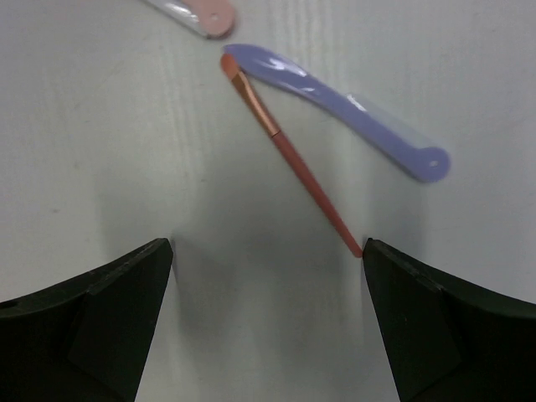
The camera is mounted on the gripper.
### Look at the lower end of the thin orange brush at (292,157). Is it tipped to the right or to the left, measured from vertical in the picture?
Right.

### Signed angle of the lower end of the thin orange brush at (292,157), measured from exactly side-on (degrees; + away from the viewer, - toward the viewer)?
4

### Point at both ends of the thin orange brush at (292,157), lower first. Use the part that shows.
(361,256) and (221,55)

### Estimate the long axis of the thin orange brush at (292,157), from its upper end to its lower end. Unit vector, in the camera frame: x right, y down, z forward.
[0.58, 0.81, 0.13]

